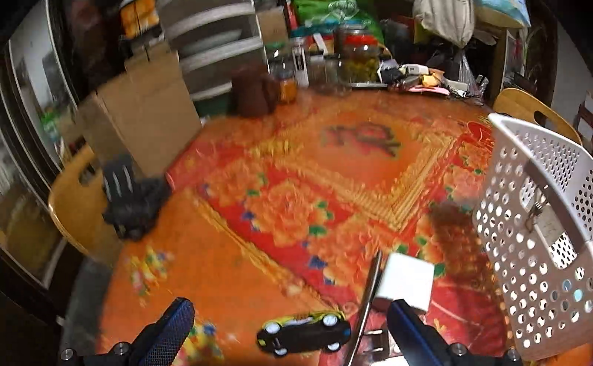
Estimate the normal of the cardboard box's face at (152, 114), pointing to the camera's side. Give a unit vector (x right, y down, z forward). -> x=0.97, y=0.00, z=-0.22
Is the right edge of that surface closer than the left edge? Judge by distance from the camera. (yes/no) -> No.
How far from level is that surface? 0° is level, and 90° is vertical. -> 89 deg.
